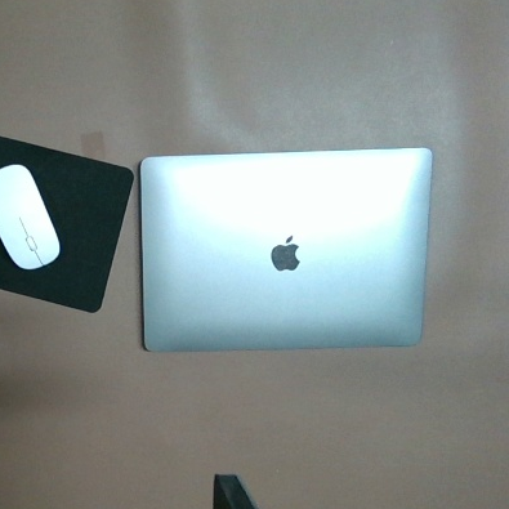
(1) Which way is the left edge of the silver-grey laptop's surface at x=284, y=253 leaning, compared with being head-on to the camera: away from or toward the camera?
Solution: Toward.
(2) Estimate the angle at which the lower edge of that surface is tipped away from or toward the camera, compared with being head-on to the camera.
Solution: Away by 4°.
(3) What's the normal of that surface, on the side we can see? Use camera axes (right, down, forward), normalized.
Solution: [0.26, 0.07, -0.96]
